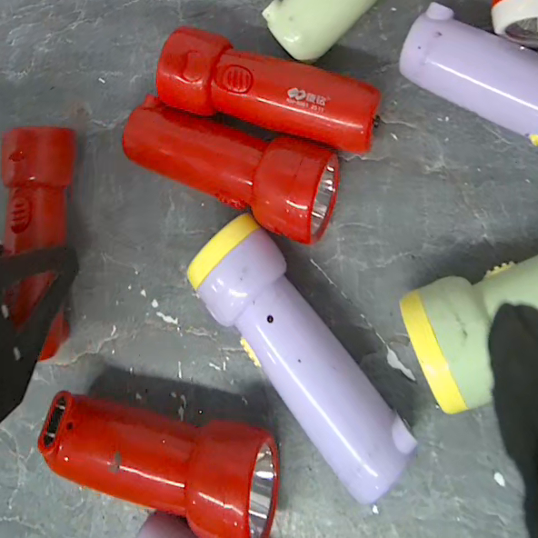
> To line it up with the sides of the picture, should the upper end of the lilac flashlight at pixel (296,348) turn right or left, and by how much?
Turn it right by 36°
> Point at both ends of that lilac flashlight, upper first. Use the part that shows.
(214,236) and (395,483)
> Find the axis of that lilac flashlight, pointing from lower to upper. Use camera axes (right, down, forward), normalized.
[-0.66, -0.75, 0.04]
